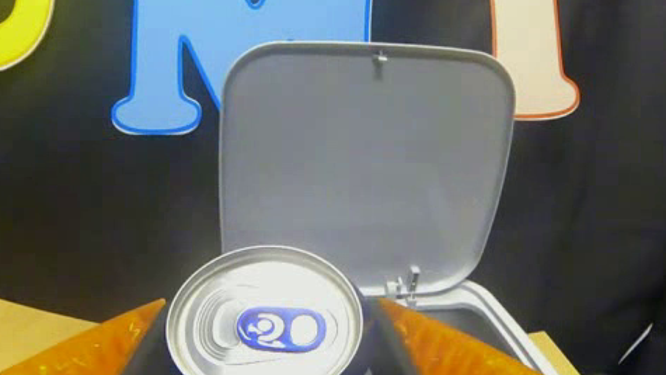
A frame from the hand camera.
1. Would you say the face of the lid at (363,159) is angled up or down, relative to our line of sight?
down
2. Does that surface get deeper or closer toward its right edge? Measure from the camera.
deeper
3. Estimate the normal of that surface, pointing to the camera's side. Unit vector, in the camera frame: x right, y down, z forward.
(0.15, 0.40, -0.90)
